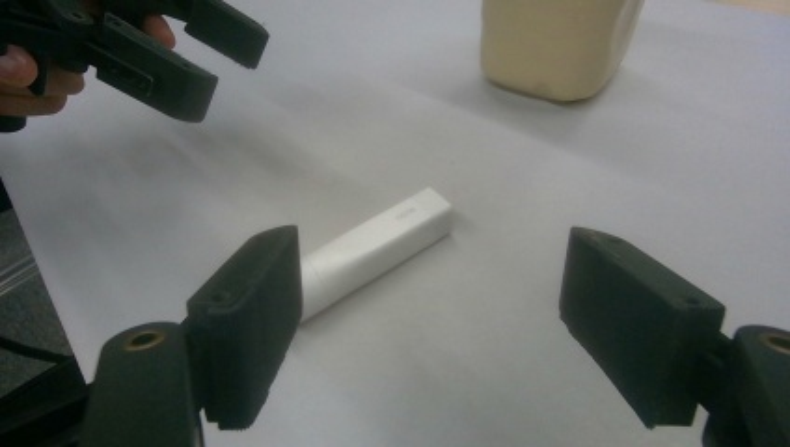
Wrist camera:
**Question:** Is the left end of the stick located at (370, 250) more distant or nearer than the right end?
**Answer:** nearer

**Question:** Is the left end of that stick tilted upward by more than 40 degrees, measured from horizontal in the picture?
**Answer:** no

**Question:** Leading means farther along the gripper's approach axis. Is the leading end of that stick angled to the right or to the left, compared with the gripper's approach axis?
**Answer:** right

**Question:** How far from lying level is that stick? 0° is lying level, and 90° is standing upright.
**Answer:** 3 degrees

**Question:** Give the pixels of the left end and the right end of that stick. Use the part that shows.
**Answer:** (286, 298) and (450, 205)

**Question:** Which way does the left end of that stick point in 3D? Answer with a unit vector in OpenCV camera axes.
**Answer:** x=-0.82, y=0.45, z=-0.36

